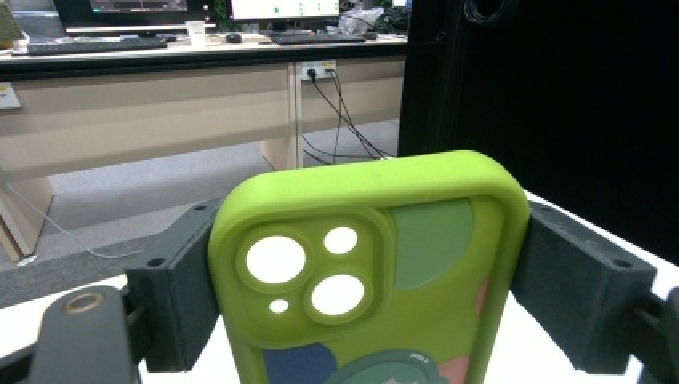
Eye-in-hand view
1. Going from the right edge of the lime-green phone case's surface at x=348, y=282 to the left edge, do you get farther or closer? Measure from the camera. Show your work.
Normal (right, down, forward): x=0.16, y=0.37, z=-0.91
Result: closer
